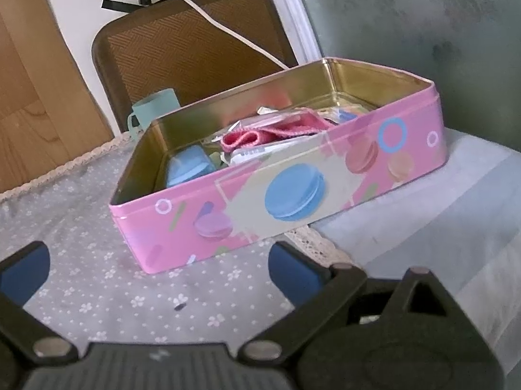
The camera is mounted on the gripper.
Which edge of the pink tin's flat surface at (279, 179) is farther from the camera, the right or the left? right
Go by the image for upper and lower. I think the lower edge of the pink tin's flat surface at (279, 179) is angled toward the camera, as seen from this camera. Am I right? no
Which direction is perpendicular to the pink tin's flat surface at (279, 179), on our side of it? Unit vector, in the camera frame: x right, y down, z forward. x=0.17, y=0.43, z=-0.89
